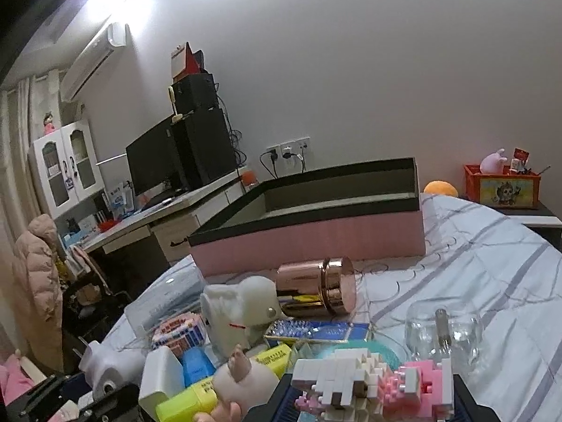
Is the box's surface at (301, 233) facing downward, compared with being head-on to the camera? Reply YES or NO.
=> YES
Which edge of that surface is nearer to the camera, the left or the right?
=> the right edge
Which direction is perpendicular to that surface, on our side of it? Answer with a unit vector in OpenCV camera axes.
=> (-0.40, 0.29, -0.87)
